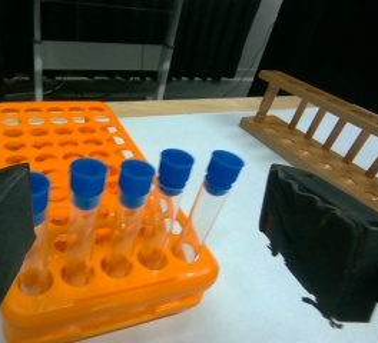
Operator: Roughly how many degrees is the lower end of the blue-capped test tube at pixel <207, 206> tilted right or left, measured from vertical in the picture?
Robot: 23° left
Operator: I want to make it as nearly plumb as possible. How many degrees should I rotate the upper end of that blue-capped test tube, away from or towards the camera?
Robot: 0°
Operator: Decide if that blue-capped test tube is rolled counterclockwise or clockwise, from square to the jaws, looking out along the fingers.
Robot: Clockwise
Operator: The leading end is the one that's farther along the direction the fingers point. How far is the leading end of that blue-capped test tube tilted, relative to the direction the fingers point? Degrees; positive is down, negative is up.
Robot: 71
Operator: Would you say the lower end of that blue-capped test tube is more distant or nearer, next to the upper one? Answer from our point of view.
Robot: More distant
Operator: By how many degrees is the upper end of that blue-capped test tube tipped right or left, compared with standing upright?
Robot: 1° right
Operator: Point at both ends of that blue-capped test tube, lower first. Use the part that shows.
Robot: <184, 260> and <229, 152>
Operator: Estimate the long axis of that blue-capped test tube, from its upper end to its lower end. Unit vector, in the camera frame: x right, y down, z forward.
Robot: (-0.27, 0.80, 0.54)
